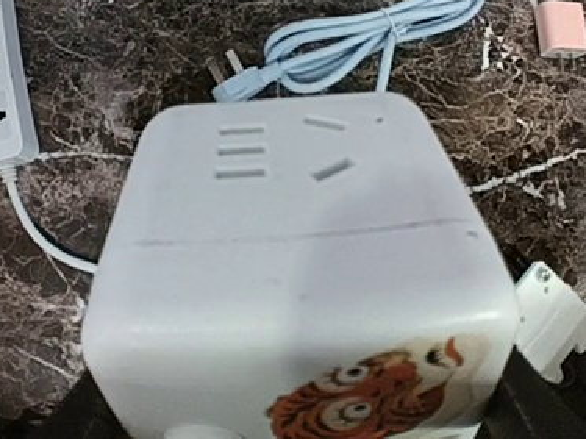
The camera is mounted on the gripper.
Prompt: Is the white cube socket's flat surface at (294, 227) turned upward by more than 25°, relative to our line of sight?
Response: yes

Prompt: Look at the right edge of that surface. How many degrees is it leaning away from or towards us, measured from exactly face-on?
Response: 3° towards us

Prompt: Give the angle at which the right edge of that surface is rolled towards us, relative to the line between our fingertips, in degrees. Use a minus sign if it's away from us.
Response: 1

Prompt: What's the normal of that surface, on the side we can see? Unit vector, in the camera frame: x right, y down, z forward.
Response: (-0.04, -0.74, -0.67)

